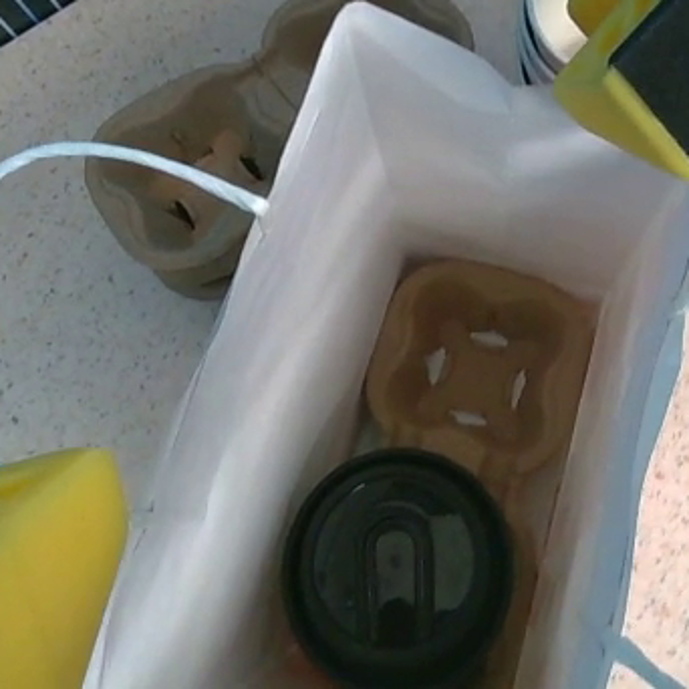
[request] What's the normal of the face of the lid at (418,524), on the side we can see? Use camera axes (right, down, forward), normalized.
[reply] [-0.12, -0.33, -0.94]
